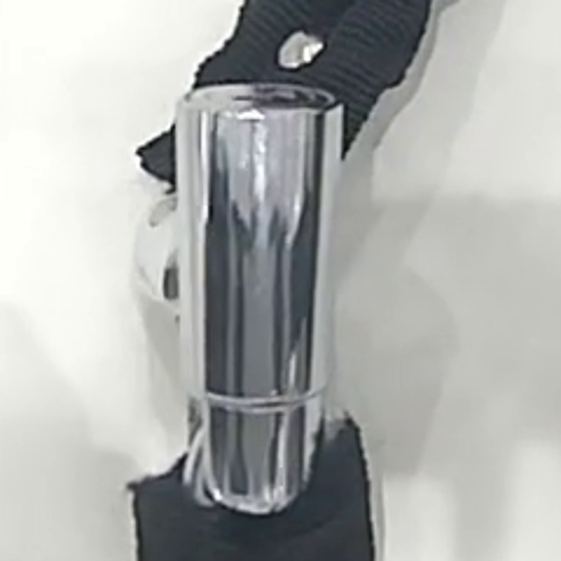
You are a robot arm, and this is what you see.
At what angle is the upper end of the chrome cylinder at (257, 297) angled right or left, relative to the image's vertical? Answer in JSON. {"direction": "right", "degrees": 2}
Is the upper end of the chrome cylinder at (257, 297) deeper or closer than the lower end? closer
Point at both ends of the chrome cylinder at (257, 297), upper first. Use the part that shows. (266, 79) and (248, 513)
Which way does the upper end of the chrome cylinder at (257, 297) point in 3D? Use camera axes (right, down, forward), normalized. [0.05, -0.96, -0.26]
